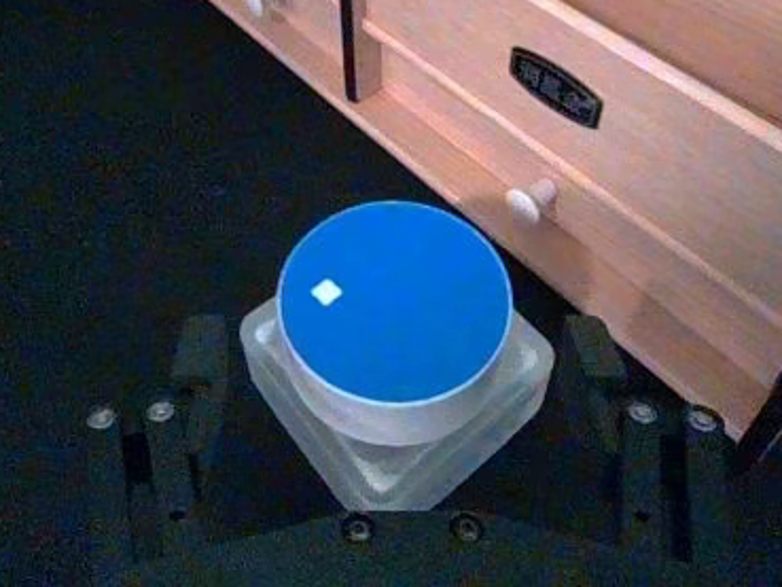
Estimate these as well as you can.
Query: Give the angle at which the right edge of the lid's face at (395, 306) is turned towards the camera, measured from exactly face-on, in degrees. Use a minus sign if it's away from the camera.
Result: 1
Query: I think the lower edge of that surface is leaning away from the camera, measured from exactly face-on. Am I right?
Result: No.
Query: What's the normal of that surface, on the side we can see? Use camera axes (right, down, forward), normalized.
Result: x=-0.01, y=-0.54, z=-0.84
